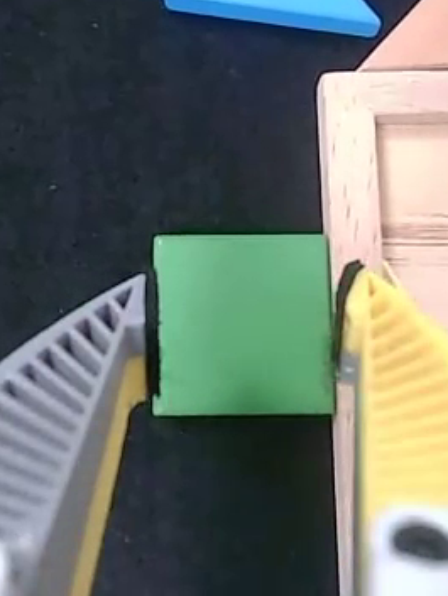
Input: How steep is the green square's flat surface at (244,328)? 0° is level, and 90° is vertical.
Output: 6°
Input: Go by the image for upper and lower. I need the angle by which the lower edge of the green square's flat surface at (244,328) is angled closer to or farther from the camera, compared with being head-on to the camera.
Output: 4° farther from the camera
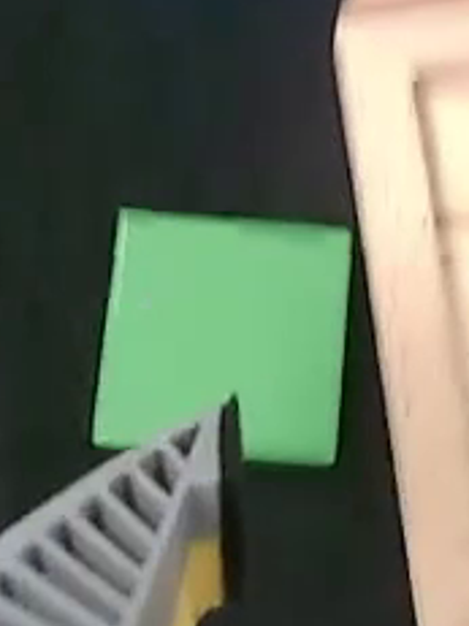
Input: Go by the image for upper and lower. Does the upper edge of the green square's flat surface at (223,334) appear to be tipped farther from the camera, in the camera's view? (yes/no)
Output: yes
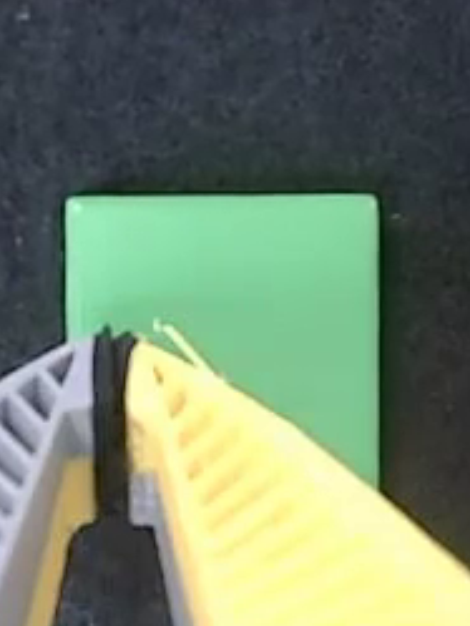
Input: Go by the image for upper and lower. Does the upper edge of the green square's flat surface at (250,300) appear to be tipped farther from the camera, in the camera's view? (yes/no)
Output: no
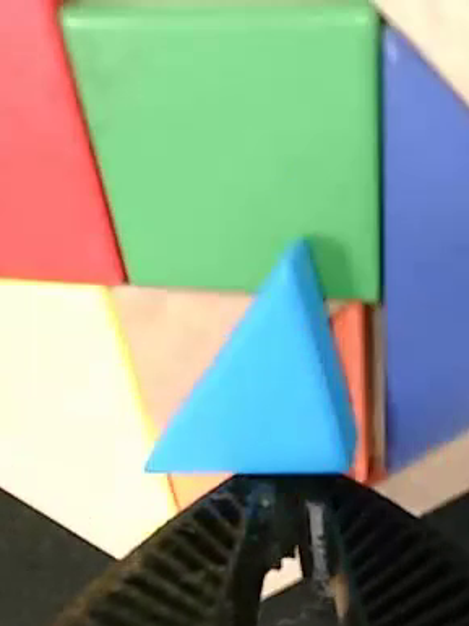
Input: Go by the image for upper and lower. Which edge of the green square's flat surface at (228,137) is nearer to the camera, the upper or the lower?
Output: the upper edge
